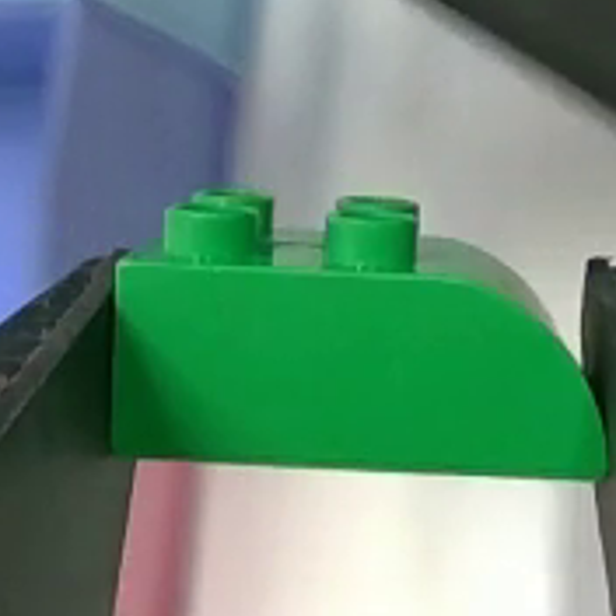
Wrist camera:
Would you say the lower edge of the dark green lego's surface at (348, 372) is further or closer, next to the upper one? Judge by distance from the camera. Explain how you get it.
Normal (right, down, forward): x=-0.09, y=0.21, z=-0.97
Result: Further.
